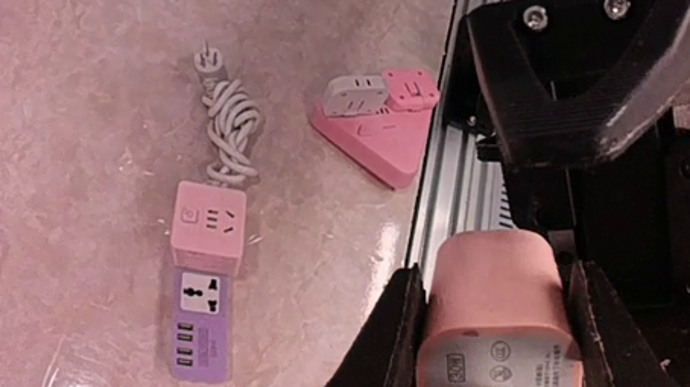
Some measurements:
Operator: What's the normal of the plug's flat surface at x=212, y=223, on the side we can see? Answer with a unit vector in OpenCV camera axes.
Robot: (0.23, -0.38, -0.89)
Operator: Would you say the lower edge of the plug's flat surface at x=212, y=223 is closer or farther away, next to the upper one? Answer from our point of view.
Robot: closer
